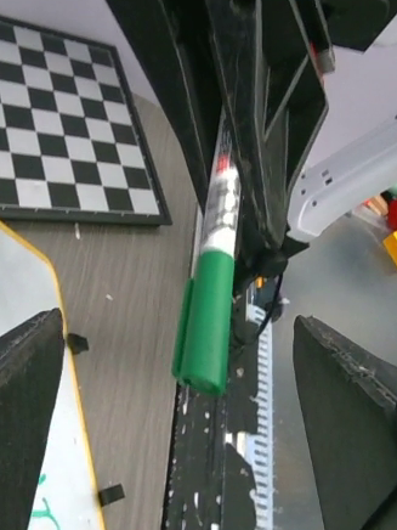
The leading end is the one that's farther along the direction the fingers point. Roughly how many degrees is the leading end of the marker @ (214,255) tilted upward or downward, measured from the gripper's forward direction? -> 1 degree up
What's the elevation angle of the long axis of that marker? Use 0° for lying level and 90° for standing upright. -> 0 degrees
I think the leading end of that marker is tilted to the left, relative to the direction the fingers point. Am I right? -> No
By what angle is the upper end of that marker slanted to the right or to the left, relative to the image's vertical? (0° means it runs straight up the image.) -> 8 degrees right
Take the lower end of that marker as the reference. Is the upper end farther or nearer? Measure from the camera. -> Farther
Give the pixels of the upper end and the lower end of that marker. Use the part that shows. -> (233,118) and (196,391)
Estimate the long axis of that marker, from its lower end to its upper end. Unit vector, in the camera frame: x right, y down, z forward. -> (0.12, -0.78, 0.61)
